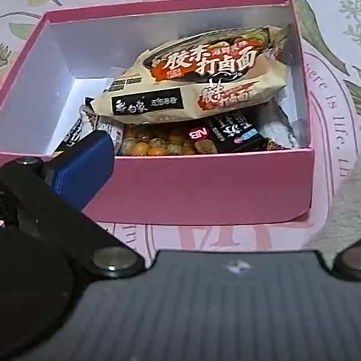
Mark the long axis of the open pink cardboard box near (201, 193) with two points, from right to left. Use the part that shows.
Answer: (317, 184) and (85, 194)
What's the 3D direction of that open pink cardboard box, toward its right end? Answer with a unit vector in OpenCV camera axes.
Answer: x=0.97, y=-0.05, z=-0.25
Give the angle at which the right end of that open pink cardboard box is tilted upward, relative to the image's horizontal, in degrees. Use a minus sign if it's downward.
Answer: 3
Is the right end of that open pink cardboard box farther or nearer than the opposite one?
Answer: nearer
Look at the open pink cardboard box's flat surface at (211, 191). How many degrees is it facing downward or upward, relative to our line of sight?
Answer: 59 deg down
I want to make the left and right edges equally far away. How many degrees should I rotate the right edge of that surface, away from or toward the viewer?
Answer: turn it 5 deg away from the viewer
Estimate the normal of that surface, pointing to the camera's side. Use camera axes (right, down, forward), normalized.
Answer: x=-0.10, y=0.84, z=-0.53
